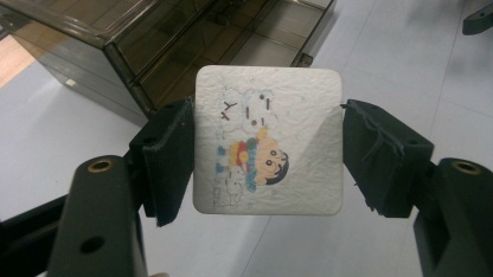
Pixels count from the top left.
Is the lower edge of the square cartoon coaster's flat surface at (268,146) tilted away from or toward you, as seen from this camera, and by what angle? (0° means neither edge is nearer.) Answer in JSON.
{"direction": "toward", "degrees": 7}
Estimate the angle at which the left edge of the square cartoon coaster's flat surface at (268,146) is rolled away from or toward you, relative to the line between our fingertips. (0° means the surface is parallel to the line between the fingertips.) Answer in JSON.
{"direction": "none", "degrees": 0}
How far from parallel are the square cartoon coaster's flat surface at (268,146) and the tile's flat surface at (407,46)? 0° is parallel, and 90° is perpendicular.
21°
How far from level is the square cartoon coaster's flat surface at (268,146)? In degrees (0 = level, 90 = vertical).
21°
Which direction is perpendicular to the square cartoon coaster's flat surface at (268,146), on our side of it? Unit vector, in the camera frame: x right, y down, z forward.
[-0.02, -0.14, -0.99]
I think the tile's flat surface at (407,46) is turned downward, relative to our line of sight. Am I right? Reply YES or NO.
NO
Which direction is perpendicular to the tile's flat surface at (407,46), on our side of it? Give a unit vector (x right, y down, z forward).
[-0.04, -0.48, -0.88]
